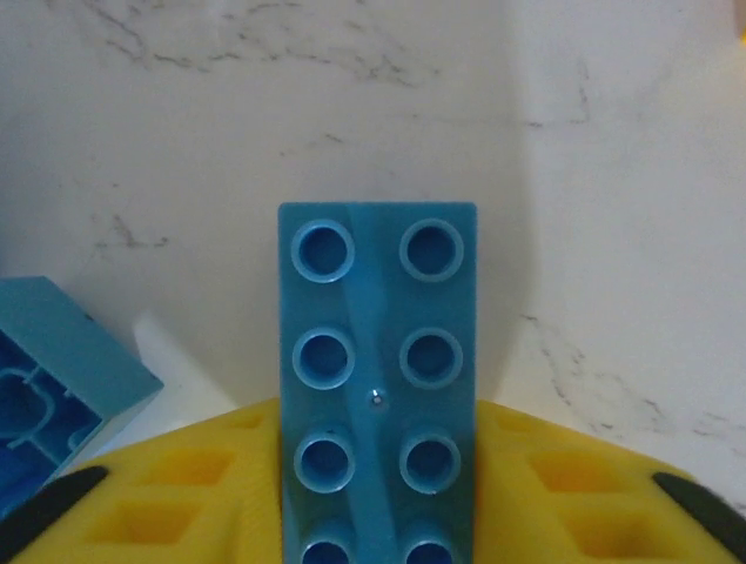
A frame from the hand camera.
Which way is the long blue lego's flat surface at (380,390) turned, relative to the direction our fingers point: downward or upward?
Up.
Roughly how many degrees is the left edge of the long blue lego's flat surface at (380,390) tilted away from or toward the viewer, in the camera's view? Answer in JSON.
{"direction": "away", "degrees": 1}
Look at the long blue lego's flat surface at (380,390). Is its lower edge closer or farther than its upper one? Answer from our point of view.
Farther.
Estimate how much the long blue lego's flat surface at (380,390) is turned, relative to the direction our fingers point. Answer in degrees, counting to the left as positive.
1
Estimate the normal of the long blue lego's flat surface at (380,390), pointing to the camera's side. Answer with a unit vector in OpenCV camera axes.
[-0.03, 0.10, -0.99]
